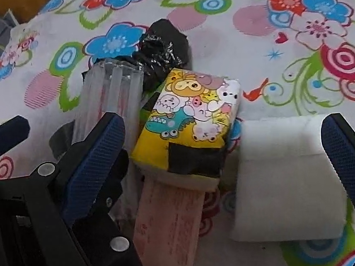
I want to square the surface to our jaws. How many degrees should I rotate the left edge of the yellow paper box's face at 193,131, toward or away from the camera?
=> turn it away from the camera by 4 deg
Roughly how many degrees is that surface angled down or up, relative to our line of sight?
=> up by 25 deg
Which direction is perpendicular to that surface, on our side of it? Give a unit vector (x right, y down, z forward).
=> x=-0.07, y=-0.42, z=-0.91
